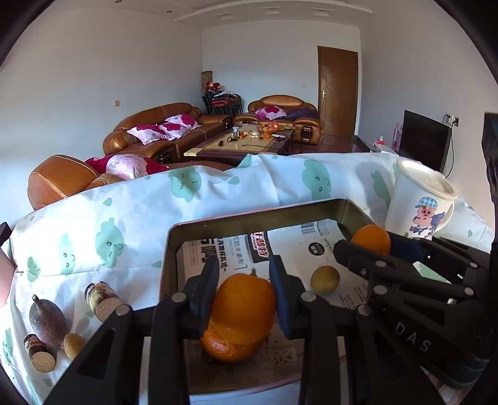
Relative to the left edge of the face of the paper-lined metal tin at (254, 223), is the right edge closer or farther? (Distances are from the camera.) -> farther
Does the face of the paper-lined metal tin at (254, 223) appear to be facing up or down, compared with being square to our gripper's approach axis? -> down
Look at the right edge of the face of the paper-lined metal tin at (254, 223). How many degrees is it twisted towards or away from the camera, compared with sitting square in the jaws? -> 12° away from the camera
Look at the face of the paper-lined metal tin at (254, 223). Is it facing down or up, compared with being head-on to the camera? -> down
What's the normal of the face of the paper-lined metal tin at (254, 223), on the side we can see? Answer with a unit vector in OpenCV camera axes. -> x=0.23, y=0.61, z=-0.76
